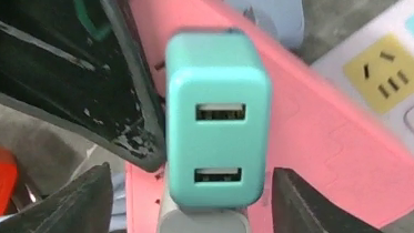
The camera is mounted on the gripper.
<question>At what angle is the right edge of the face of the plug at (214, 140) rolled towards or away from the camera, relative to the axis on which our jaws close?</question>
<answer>away from the camera by 3°</answer>
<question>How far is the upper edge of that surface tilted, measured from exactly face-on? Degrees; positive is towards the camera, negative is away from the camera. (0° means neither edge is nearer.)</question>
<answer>25</answer>
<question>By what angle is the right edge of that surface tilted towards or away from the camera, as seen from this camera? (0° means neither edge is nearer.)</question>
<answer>away from the camera by 3°</answer>
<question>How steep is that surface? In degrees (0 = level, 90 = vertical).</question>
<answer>32°</answer>
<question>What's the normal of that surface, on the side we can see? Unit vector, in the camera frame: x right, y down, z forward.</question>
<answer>(0.03, 0.37, -0.93)</answer>
